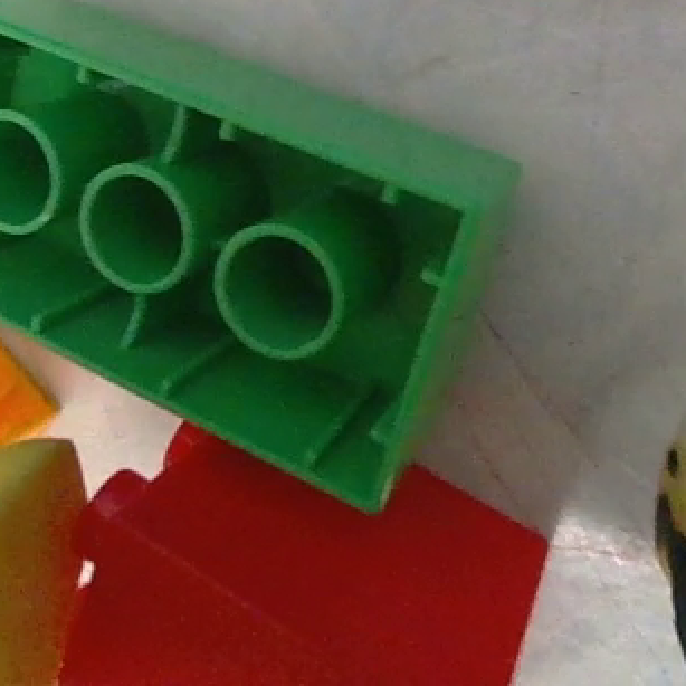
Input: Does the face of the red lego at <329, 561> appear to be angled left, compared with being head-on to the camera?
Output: no
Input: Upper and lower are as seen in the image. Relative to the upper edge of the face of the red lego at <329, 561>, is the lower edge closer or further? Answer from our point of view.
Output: closer
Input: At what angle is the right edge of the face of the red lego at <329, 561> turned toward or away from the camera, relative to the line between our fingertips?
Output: away by 21 deg
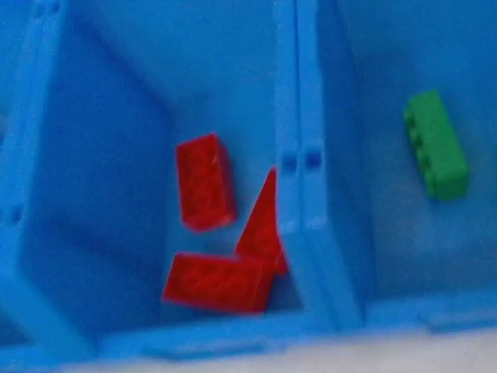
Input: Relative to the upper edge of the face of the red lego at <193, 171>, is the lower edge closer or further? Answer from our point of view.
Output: closer
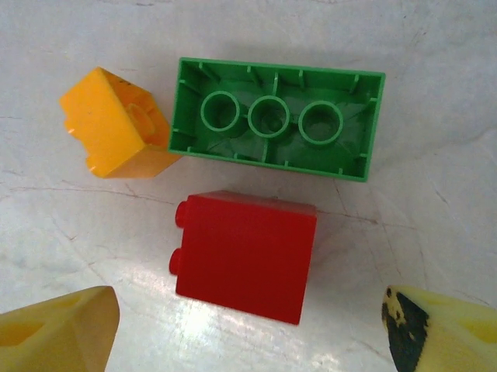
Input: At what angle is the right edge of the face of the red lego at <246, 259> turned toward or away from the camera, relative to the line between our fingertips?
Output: toward by 14 deg
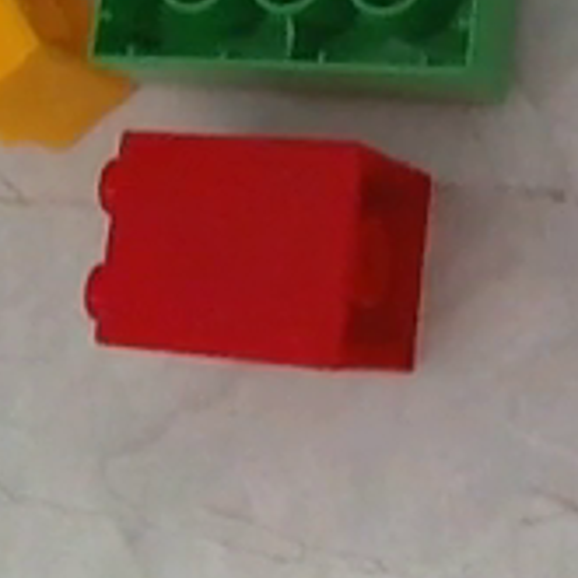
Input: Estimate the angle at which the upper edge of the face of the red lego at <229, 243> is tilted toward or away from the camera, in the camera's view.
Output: away by 6 deg
